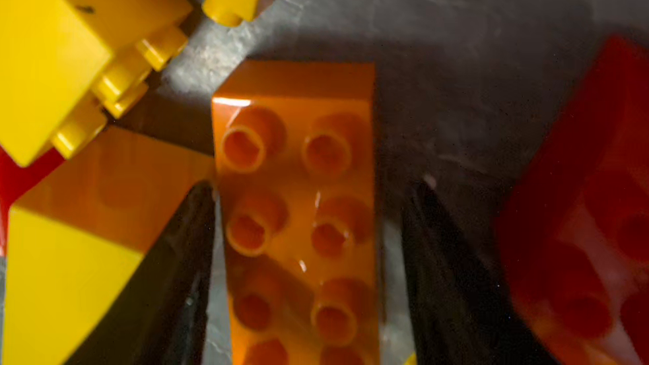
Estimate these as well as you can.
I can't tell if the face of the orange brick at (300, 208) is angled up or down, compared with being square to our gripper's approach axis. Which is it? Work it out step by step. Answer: Normal (right, down, forward): [-0.11, 0.51, -0.85]
Fingers: [-0.05, -0.79, 0.61]
Result: Up.
